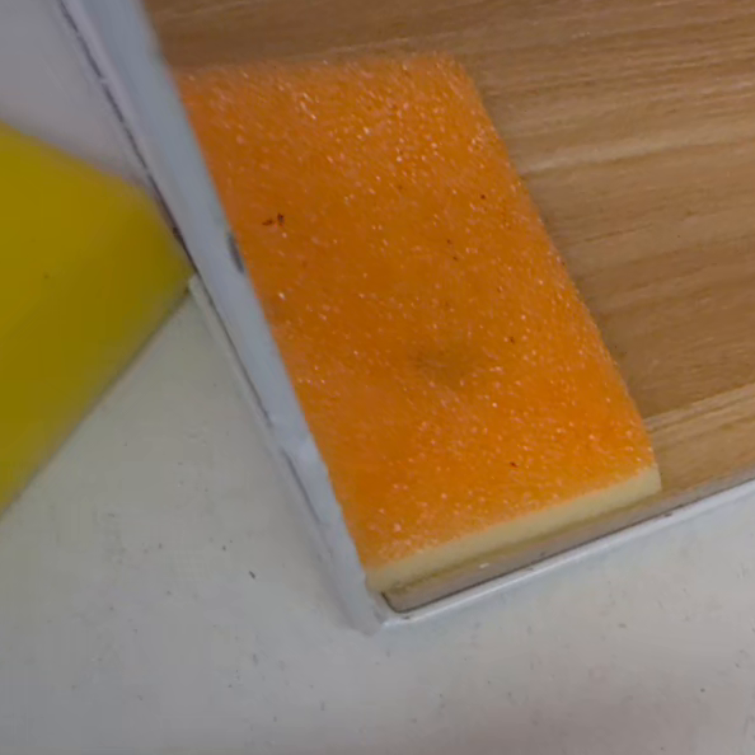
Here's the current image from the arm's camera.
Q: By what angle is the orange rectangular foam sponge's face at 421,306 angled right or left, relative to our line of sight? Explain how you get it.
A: Normal (right, down, forward): x=-0.10, y=-0.54, z=-0.84
Result: left by 4°
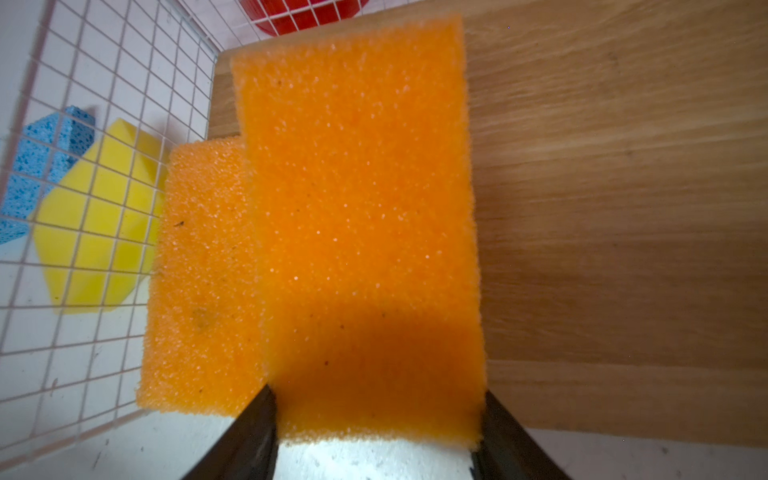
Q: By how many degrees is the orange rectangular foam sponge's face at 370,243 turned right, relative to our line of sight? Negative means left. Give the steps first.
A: Normal (right, down, forward): x=-0.09, y=0.05, z=-0.99
Result: -8
